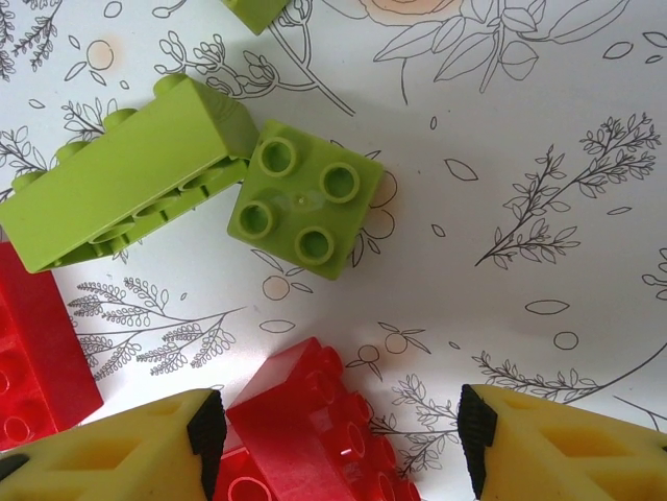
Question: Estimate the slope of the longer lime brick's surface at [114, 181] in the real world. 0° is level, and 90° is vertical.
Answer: 1 degree

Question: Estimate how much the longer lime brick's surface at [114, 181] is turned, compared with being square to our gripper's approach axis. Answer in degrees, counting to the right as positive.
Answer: -10

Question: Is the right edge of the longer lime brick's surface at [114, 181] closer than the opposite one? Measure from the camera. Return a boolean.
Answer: True

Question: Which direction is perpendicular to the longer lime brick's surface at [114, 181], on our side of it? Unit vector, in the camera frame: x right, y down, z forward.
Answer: x=-0.17, y=0.16, z=-0.97

